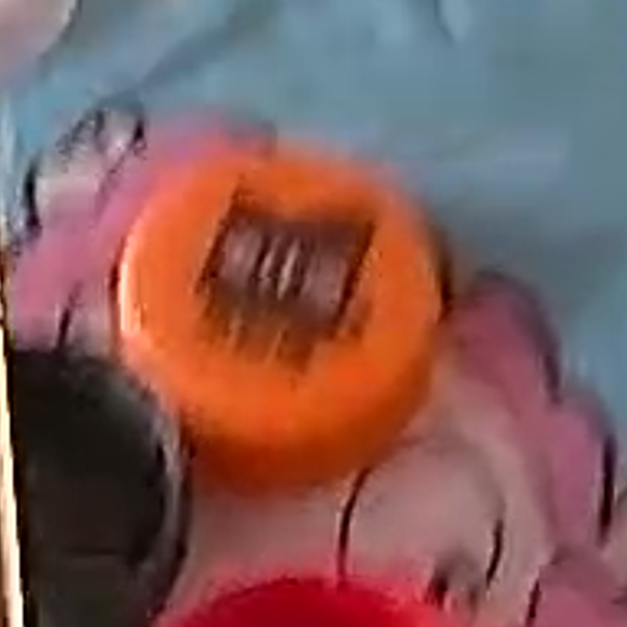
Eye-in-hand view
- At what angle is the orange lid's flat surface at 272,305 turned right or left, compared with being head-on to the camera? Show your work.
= Normal (right, down, forward): [0.00, -0.43, -0.91]
Result: Left by 1°
